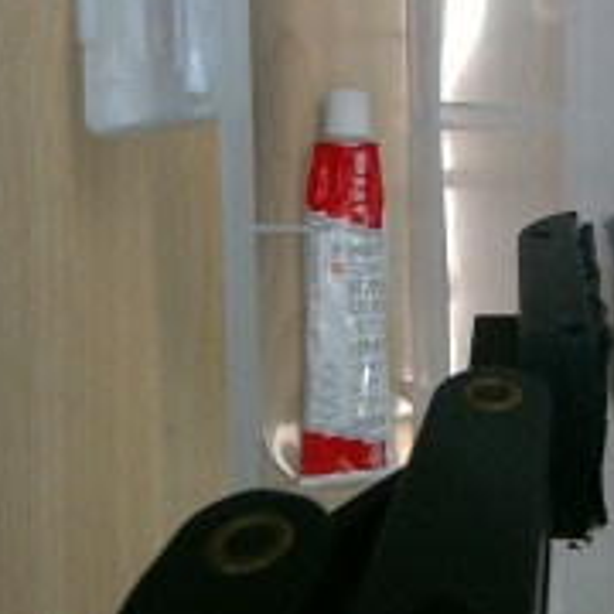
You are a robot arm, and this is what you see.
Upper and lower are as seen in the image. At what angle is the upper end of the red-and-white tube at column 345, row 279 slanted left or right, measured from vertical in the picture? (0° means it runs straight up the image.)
1 deg left
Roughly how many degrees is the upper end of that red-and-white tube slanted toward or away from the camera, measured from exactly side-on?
0 deg
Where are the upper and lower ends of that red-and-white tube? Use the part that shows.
column 342, row 90 and column 349, row 474
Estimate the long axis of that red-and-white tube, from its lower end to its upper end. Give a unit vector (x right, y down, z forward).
(-0.03, -1.00, -0.03)
